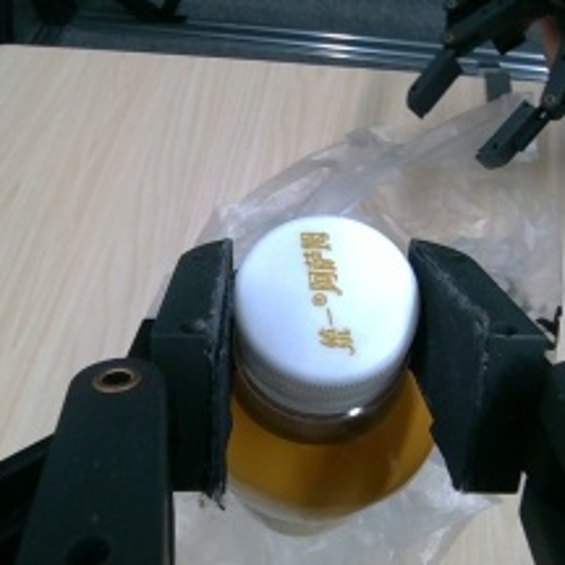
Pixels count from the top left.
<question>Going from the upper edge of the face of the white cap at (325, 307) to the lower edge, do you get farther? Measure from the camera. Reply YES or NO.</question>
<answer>NO</answer>
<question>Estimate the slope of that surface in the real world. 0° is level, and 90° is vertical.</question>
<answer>10°</answer>
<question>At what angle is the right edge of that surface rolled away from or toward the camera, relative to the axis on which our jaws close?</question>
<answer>away by 1°</answer>
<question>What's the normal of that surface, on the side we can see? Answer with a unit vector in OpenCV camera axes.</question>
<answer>[0.03, -0.53, -0.85]</answer>
